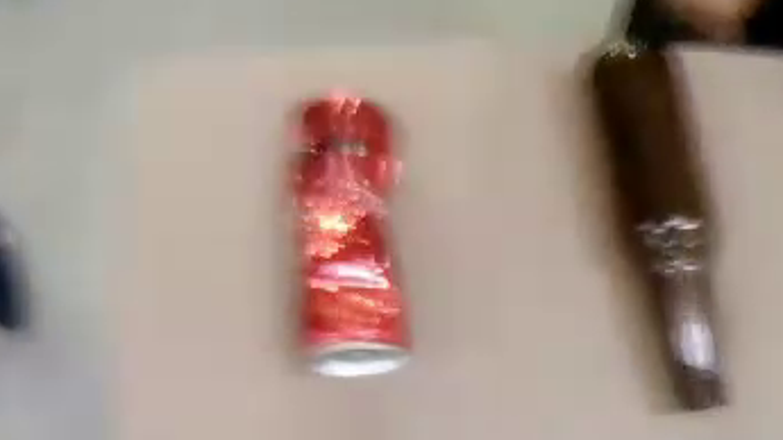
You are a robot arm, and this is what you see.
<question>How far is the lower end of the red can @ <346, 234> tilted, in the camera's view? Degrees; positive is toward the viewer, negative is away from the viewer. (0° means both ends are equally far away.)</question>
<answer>22</answer>
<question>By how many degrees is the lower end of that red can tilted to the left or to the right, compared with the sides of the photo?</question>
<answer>3 degrees to the right.</answer>
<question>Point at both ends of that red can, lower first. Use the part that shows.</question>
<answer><356, 377> and <340, 91></answer>
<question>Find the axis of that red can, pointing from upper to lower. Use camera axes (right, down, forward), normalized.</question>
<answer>[0.08, 0.92, -0.38]</answer>
